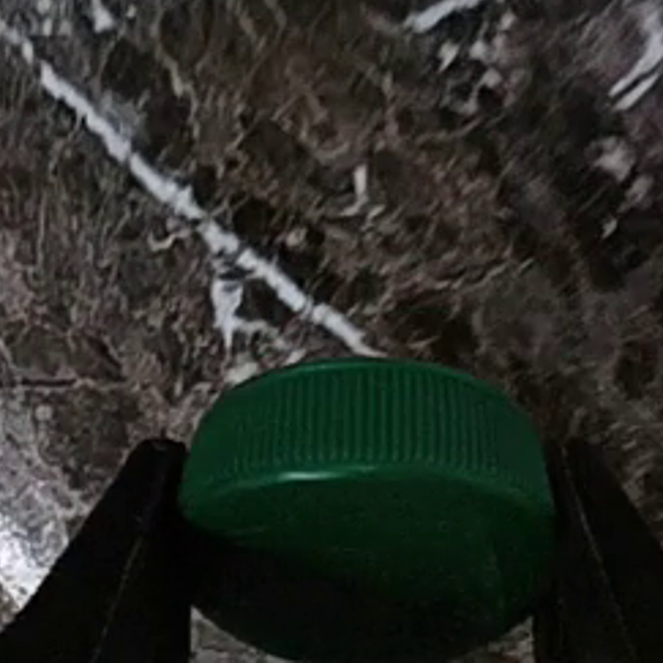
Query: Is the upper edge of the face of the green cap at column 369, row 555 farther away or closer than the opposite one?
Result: Closer
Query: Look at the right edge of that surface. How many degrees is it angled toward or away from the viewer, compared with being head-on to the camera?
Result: 1° toward
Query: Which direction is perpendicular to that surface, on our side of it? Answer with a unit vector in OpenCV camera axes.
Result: (-0.04, 0.64, -0.76)
